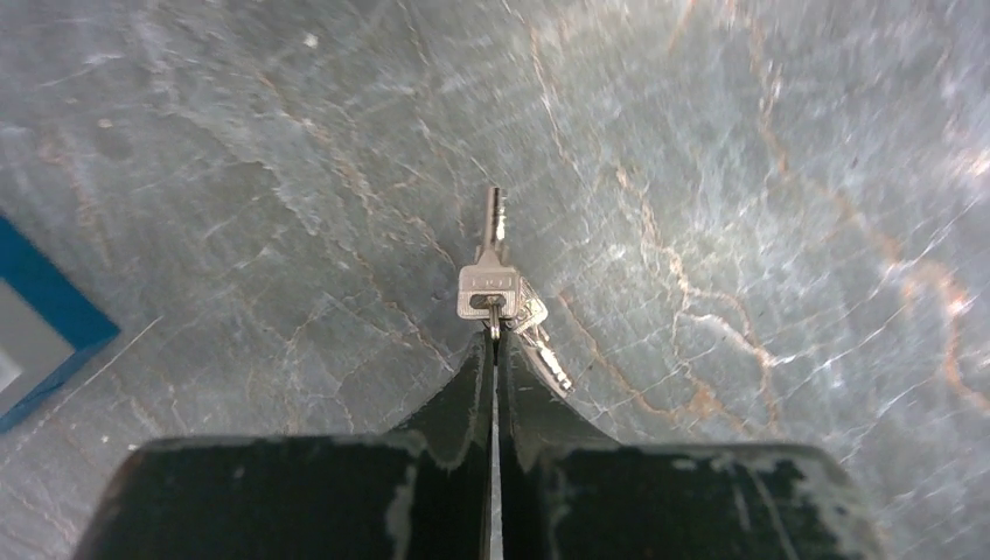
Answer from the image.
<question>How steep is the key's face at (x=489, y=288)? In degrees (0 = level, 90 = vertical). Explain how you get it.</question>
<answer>Normal (right, down, forward): (-0.29, -0.14, -0.95)
Up: (-0.04, 0.23, -0.97)
Result: 26°.</answer>
